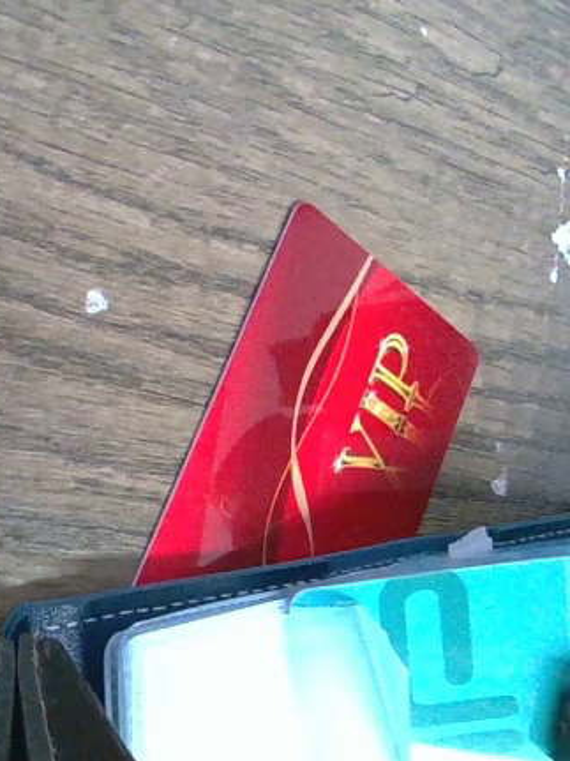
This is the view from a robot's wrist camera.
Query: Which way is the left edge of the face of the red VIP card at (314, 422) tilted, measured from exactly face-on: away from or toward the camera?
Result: toward the camera
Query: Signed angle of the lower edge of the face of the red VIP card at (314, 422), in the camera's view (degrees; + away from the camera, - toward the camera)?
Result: 0
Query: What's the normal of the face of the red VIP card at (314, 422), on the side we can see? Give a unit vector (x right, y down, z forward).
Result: (0.69, -0.05, -0.72)
